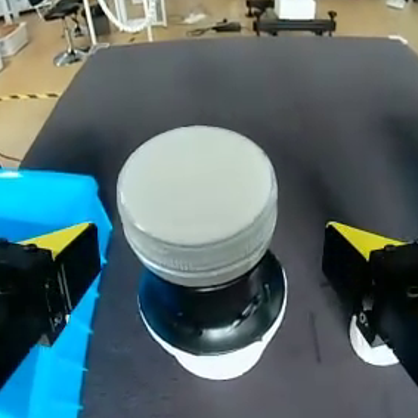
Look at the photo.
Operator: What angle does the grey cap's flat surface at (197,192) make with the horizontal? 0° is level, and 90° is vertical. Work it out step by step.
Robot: Normal (right, down, forward): [-0.08, -0.52, -0.85]
Up: [-0.07, -0.58, -0.81]
Result: 4 deg
